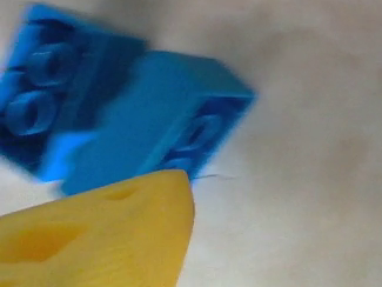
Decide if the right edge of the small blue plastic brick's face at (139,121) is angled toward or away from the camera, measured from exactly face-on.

toward the camera

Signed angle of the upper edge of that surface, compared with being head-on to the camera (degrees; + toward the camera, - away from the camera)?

2

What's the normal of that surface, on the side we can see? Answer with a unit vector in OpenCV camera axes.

[-0.56, 0.07, -0.83]

